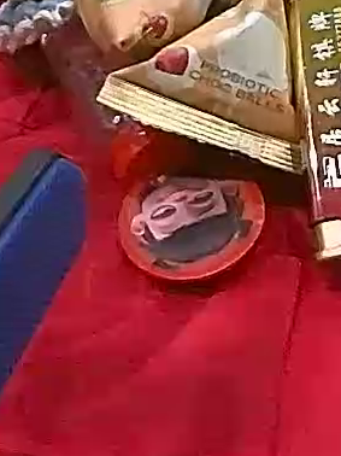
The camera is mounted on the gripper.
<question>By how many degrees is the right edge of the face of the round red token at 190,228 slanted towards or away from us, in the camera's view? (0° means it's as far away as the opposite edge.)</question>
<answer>17° towards</answer>
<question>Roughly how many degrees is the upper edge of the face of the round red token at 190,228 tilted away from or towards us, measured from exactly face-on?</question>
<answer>31° away</answer>
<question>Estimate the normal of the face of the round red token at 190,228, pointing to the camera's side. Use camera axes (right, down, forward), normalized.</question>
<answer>[-0.28, -0.51, -0.82]</answer>
